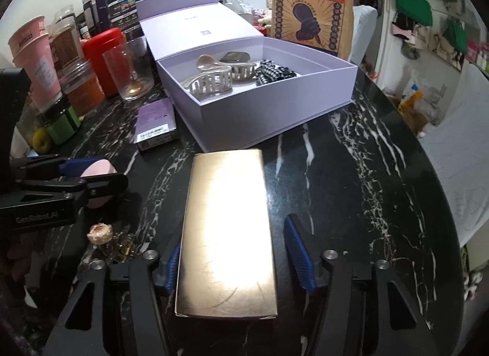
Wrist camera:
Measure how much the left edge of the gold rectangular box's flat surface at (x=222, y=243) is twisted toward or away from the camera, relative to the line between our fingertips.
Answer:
away by 2 deg
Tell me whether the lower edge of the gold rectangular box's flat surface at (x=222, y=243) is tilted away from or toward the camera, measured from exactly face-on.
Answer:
toward
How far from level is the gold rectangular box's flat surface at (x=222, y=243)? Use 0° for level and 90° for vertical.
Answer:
3 deg
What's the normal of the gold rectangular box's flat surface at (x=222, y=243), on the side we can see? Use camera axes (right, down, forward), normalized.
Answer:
[-0.01, -0.60, -0.80]
